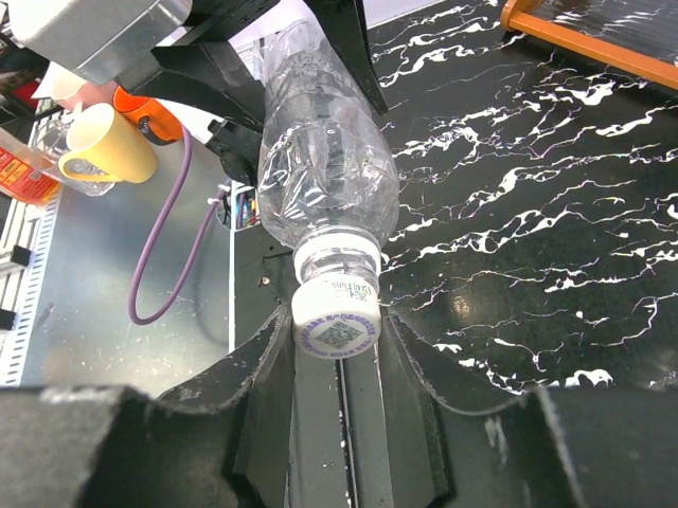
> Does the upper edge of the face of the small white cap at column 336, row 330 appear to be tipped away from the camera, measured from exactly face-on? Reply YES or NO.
NO
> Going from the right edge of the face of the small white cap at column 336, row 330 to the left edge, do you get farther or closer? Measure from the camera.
Closer.
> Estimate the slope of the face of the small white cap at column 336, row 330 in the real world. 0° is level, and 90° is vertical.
74°.
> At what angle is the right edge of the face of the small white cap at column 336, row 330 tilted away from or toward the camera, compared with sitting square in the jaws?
Away by 8°.
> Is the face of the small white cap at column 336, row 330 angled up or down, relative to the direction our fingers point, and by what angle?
Up by 3°.
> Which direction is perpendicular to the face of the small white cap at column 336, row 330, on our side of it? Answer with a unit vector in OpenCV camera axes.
x=0.14, y=0.71, z=-0.69
